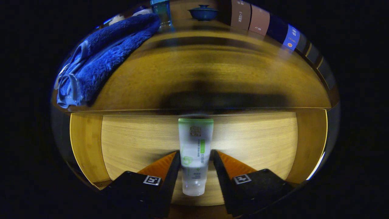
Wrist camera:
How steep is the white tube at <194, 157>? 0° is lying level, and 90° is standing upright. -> 11°.
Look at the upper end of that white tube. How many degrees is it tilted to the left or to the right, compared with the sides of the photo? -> Right by 4°.
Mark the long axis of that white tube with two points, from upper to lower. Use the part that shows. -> <197, 118> and <192, 195>
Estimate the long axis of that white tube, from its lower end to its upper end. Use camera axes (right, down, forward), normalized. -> (0.06, -1.00, 0.06)
